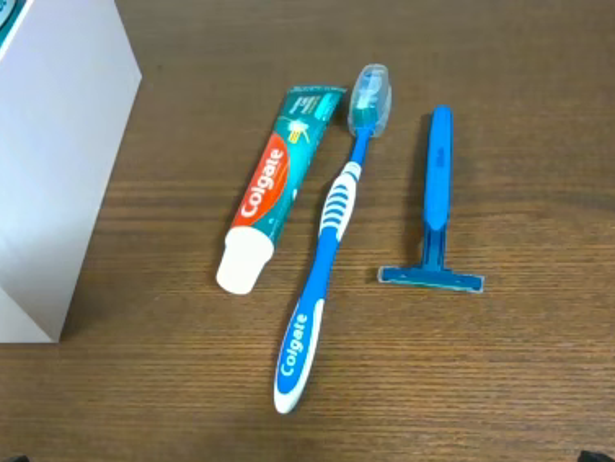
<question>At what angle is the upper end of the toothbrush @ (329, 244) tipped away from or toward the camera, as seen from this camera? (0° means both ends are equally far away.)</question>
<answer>40 degrees away</answer>
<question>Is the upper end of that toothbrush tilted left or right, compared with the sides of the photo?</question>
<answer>right</answer>
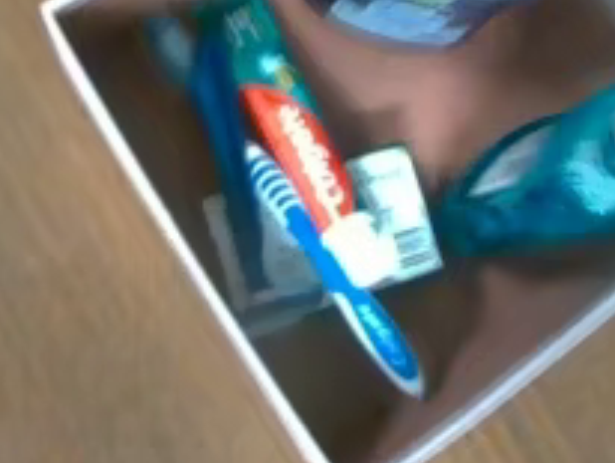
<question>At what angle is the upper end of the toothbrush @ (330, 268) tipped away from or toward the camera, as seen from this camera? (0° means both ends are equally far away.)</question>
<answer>8 degrees away</answer>
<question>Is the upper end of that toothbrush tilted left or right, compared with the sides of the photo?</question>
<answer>left</answer>
